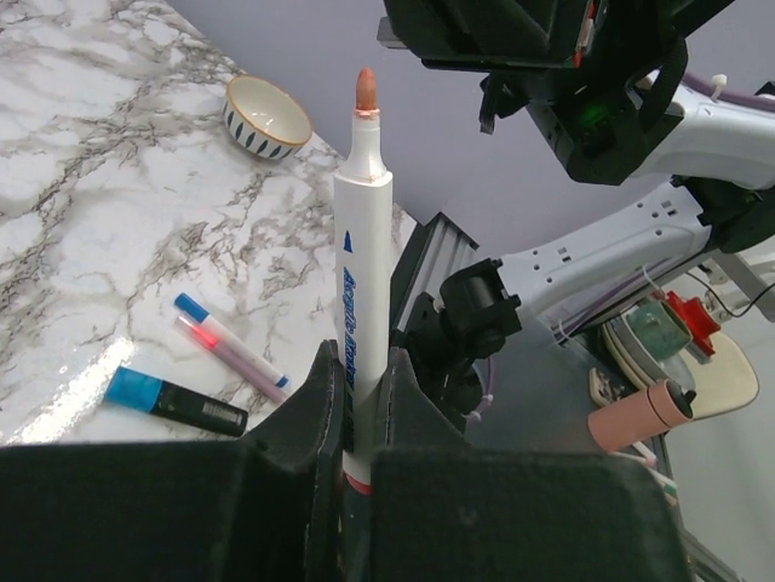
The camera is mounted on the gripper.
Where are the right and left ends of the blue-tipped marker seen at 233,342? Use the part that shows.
286,384 and 177,297
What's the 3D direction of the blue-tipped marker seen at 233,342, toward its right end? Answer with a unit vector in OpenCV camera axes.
(0.75, 0.65, 0.15)
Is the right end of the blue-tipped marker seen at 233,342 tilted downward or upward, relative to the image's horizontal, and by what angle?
down by 39°
